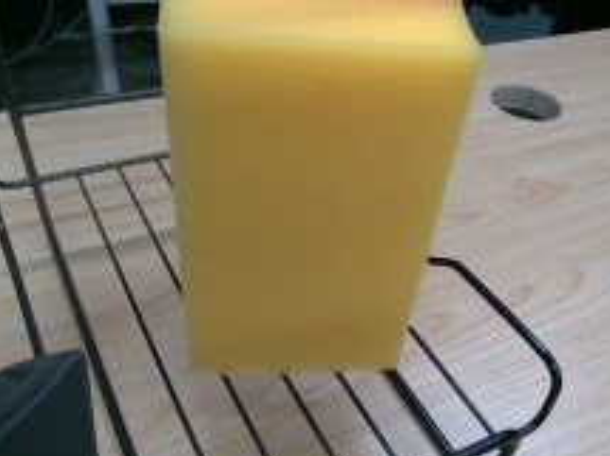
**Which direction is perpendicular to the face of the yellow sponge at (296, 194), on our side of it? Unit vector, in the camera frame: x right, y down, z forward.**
x=0.09, y=0.59, z=-0.80

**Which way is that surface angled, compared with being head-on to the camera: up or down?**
Down.

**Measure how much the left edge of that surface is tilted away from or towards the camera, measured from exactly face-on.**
Towards by 5 deg.

